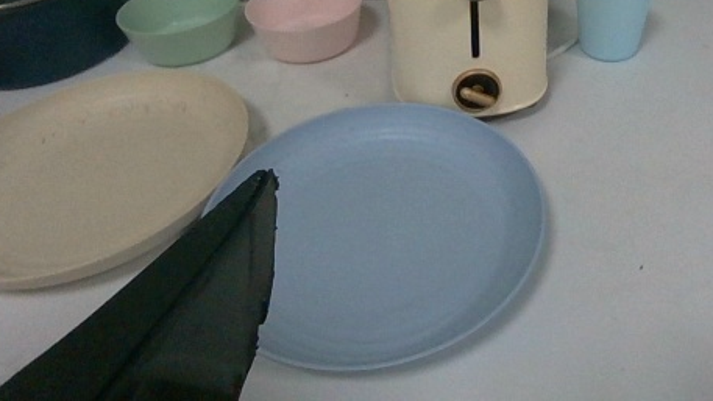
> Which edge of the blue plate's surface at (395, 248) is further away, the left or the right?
Left.
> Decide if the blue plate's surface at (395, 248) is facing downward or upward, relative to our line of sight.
Up.
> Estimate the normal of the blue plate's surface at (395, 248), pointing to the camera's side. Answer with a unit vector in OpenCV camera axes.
[-0.14, -0.70, -0.69]
